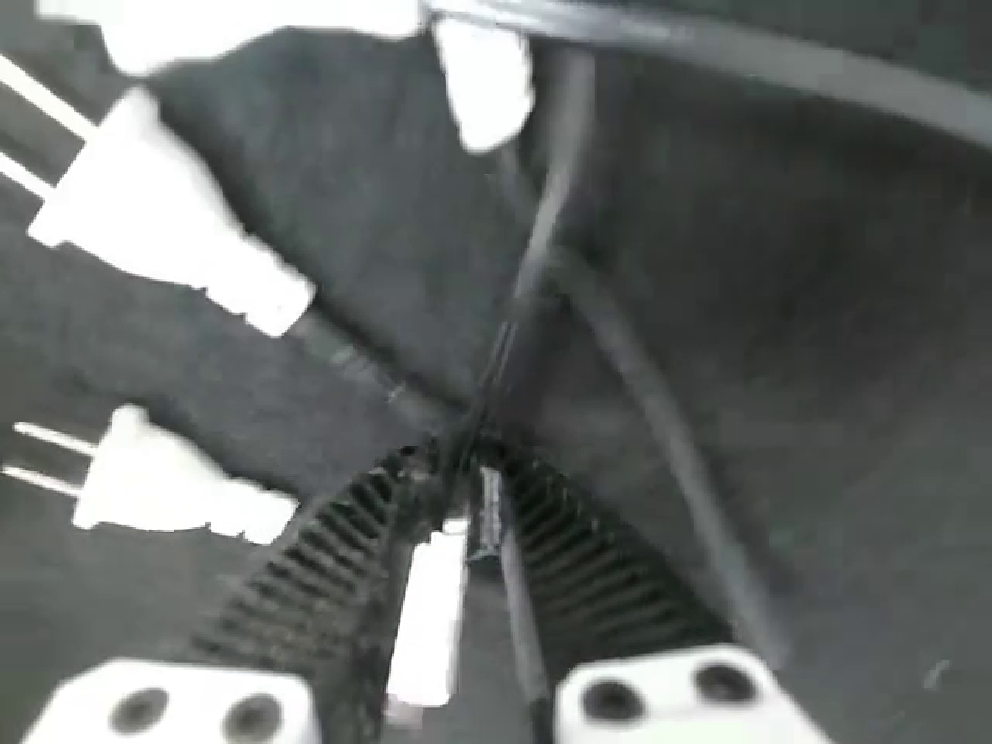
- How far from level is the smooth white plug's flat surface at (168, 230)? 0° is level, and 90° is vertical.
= 9°
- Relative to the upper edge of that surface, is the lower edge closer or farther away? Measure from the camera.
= farther away
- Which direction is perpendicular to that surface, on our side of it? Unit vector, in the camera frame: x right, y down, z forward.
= x=0.12, y=0.58, z=-0.81
